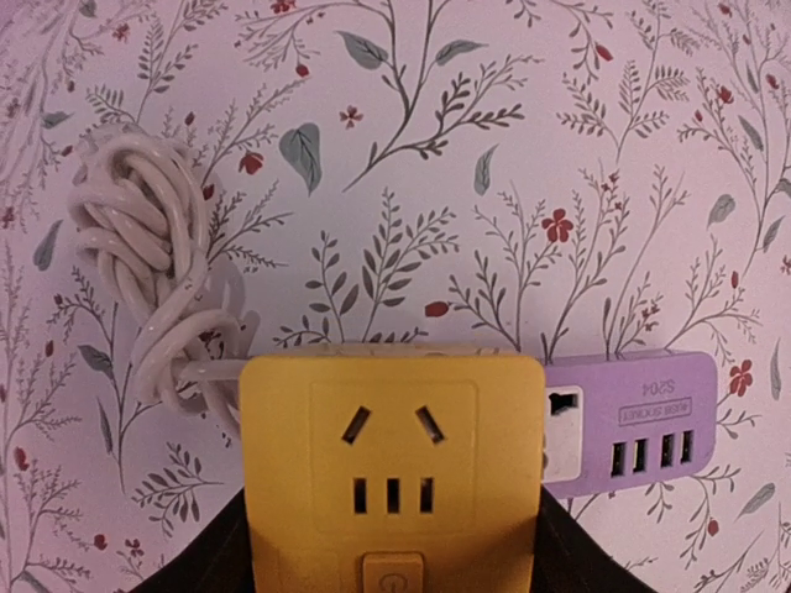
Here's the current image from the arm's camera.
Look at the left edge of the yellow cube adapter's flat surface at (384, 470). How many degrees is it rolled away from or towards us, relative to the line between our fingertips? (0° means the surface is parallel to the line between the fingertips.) 0°
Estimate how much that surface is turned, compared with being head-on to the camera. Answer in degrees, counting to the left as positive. 2
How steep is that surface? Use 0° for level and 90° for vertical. 3°
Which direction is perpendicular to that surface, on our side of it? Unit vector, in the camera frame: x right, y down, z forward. (0.00, -0.06, -1.00)
